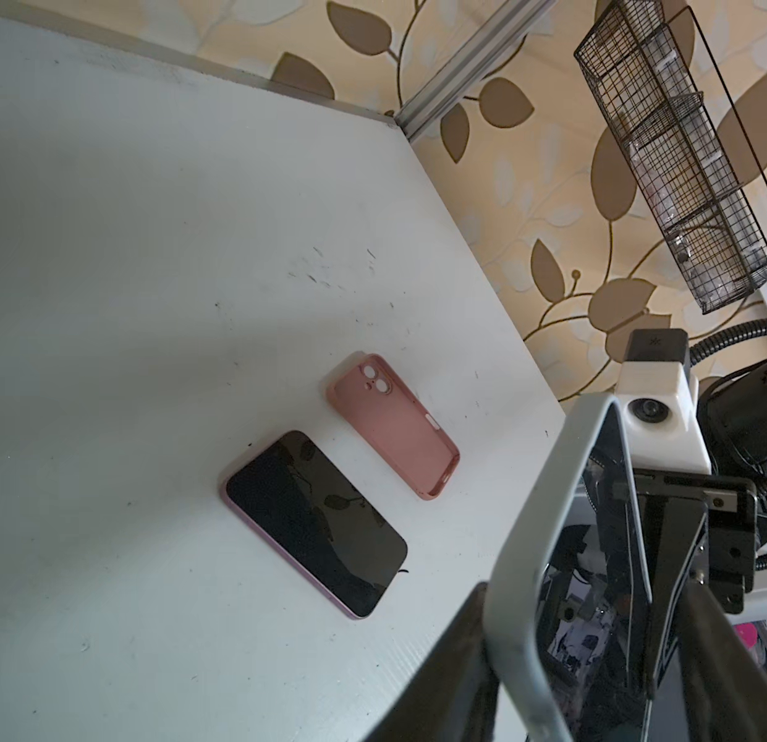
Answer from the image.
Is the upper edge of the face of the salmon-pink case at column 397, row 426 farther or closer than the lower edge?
Farther.
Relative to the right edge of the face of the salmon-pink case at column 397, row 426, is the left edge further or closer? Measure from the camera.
Closer.
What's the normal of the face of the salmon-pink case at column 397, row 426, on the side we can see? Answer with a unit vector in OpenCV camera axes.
(0.57, -0.42, -0.71)
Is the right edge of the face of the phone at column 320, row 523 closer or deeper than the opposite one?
Deeper.
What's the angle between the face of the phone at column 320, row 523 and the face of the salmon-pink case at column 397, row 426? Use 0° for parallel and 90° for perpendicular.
2°.
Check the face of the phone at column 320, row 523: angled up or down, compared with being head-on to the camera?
Up.
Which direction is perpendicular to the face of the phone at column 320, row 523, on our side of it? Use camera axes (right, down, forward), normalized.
(0.55, -0.40, -0.74)
